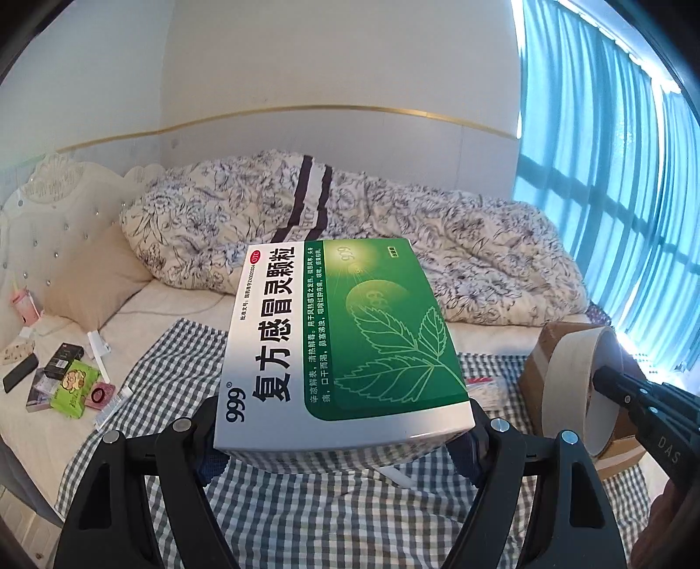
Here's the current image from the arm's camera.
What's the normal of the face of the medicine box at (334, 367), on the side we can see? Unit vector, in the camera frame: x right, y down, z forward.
(0.02, -0.69, -0.72)
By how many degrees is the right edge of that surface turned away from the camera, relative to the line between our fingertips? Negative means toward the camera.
-1
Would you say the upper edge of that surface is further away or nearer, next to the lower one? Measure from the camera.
Further away
